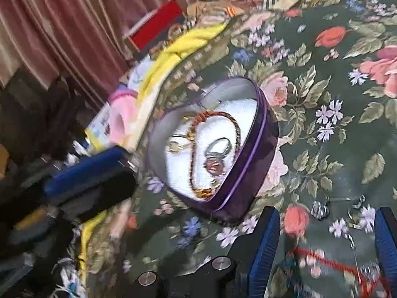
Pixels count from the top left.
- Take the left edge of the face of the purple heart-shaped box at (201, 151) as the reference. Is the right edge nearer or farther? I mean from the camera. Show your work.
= Normal (right, down, forward): x=-0.56, y=-0.51, z=-0.65
Result: nearer
